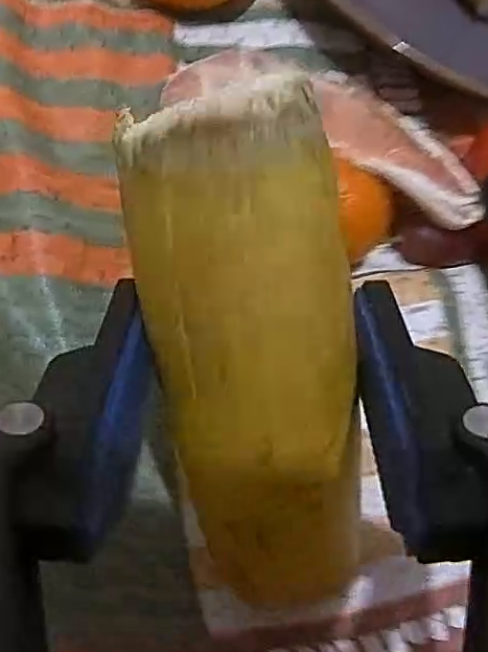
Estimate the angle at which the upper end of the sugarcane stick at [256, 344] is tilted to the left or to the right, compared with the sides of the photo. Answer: 8 degrees left.
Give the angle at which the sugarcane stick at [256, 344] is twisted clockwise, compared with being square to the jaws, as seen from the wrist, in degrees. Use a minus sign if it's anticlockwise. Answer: -7
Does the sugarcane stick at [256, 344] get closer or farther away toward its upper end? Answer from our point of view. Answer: Closer.
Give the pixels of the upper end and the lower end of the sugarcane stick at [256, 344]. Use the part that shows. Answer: [220, 76] and [297, 608]
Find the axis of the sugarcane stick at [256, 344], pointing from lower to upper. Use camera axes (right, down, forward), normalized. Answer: (-0.13, -0.87, -0.48)
